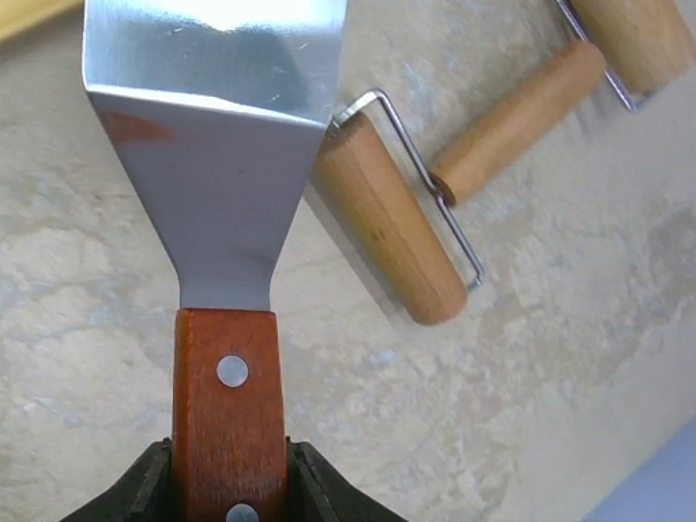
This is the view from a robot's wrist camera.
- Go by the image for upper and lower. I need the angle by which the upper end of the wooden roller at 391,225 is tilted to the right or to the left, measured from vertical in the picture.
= to the left by 31°
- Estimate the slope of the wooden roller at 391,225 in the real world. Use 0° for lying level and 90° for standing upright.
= 1°
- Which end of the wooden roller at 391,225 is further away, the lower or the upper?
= the lower end
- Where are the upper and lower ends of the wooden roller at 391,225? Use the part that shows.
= 333,130 and 449,319
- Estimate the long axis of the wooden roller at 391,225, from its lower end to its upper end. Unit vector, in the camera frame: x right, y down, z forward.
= x=-0.49, y=-0.72, z=-0.50
